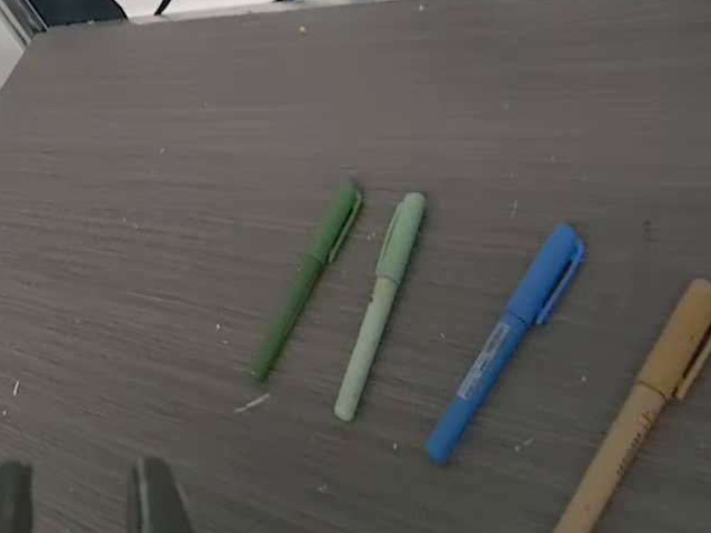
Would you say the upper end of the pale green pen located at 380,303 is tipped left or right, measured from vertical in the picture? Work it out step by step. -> Ends: upper 416,191; lower 342,420
Result: Right.
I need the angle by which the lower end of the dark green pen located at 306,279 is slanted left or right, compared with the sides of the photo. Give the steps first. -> Ends: lower 254,379; upper 357,182
Result: Left by 28 deg.
